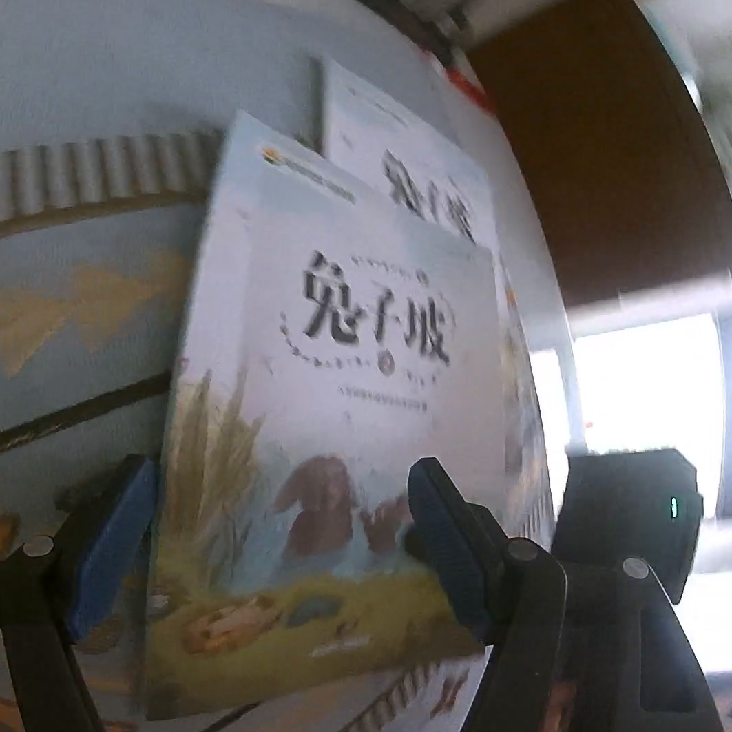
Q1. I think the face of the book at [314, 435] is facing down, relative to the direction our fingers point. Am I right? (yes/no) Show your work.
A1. Normal (right, down, forward): (0.70, -0.12, -0.70)
Fingers: (-0.20, -0.30, 0.93)
Result: No

